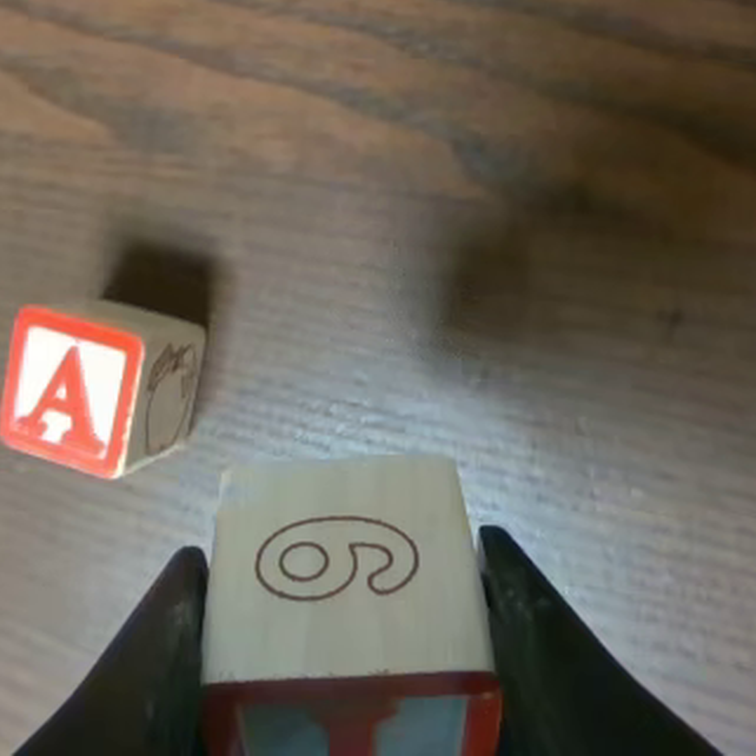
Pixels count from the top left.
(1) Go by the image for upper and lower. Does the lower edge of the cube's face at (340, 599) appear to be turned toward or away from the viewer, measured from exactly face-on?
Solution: toward
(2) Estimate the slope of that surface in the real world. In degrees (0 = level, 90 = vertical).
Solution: 59°
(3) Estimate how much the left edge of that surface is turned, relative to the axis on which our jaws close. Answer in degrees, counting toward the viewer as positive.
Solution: -4
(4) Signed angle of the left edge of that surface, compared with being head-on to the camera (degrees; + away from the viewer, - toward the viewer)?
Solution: 4
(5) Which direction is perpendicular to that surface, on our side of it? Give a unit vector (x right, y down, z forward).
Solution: (-0.02, -0.78, -0.62)
